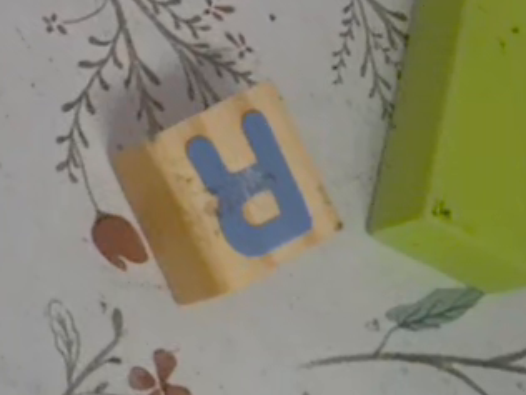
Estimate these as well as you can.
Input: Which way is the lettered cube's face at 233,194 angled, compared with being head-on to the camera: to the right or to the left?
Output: Right.
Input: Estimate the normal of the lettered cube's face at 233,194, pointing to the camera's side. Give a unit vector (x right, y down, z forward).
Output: (0.59, -0.22, -0.78)
